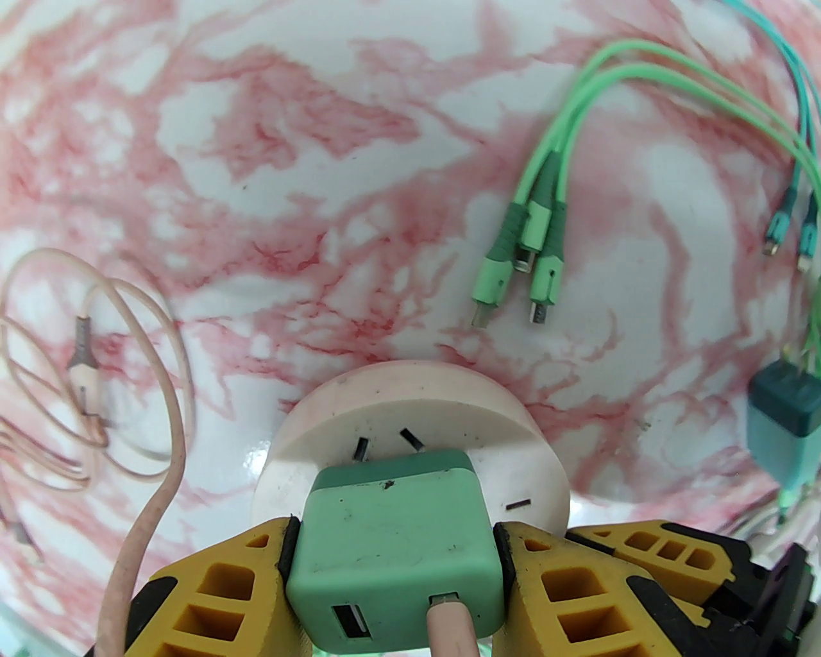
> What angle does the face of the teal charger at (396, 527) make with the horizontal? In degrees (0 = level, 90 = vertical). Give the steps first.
Normal (right, down, forward): [-0.14, -0.96, -0.24]
Up: [0.01, 0.23, -0.97]
Result: 89 degrees
